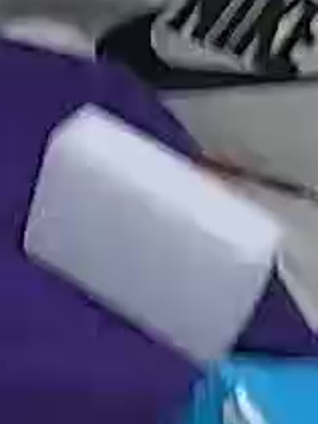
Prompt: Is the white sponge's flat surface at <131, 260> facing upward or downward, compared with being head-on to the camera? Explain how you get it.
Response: Normal (right, down, forward): [-0.38, 0.39, -0.84]
Result: down

